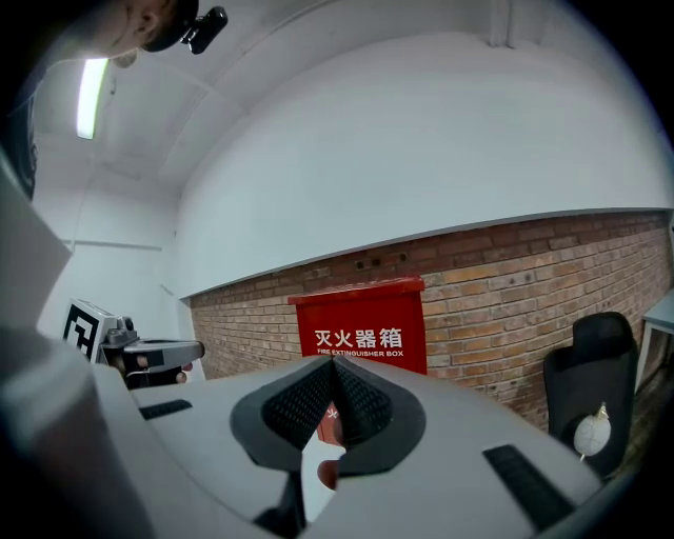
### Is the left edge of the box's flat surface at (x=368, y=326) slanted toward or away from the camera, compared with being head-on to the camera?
Away.

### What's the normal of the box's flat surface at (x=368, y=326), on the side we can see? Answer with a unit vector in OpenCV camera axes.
(-0.43, 0.00, -0.90)

